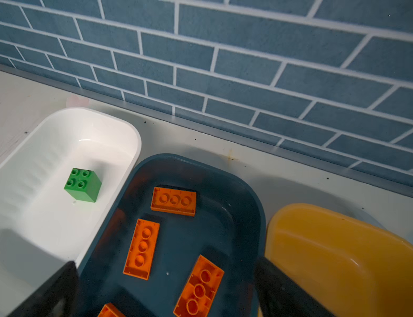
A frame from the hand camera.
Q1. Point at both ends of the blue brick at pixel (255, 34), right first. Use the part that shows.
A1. (351, 54) and (178, 18)

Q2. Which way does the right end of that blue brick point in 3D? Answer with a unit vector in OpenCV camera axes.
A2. [0.95, 0.33, 0.02]

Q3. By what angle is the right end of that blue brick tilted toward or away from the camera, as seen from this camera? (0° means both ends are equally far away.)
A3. 3 deg away

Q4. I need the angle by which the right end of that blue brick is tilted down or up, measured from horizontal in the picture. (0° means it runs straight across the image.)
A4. 12 deg down

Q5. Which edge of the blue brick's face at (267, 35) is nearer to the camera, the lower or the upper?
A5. Upper

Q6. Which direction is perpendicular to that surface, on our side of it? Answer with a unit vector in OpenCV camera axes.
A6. [-0.26, 0.78, -0.57]

